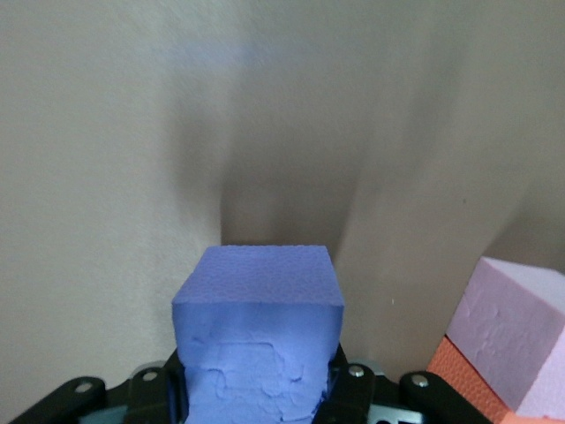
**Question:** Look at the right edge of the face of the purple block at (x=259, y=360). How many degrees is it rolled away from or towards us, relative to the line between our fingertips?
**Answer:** Away by 1 degree.

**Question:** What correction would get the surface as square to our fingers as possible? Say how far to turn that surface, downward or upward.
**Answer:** Turn it up by 6 degrees.

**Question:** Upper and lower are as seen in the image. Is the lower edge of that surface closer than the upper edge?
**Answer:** No.

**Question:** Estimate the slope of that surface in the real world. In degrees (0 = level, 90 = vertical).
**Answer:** 8 degrees.

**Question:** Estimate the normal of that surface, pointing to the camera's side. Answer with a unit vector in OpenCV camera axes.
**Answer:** x=0.02, y=0.21, z=-0.98

